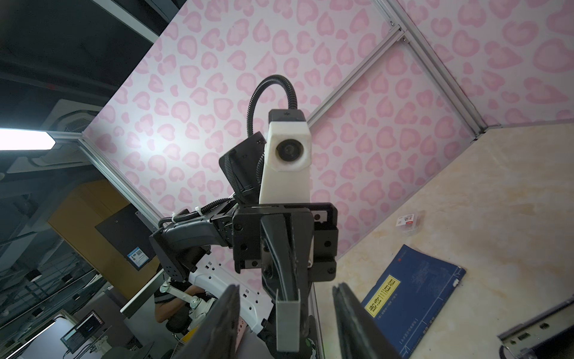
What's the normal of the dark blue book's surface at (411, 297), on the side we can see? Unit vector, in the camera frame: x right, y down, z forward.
x=-0.66, y=-0.73, z=-0.18
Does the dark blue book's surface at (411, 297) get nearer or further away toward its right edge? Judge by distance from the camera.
Nearer
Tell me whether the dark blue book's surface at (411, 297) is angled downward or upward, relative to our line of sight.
Up
